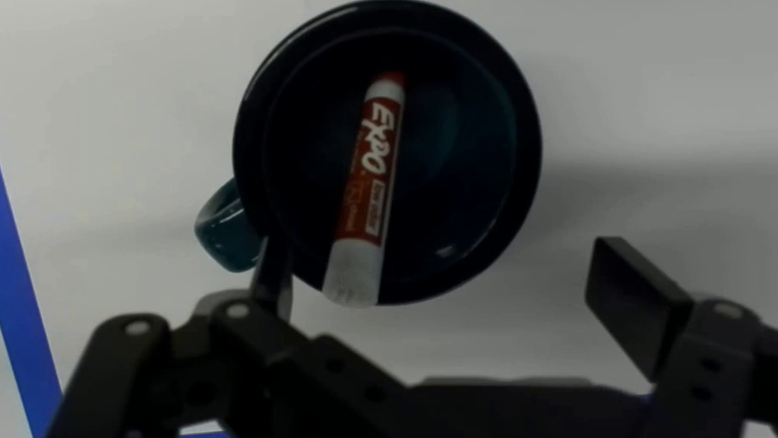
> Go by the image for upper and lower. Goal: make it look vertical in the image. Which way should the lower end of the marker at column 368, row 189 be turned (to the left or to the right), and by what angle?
Turn it 9° to the right.
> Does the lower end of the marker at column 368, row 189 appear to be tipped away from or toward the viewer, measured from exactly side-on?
Toward the viewer.
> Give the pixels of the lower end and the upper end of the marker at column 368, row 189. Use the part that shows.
column 349, row 305 and column 387, row 71
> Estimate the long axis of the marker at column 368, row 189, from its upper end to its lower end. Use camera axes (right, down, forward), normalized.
x=-0.12, y=0.87, z=-0.48
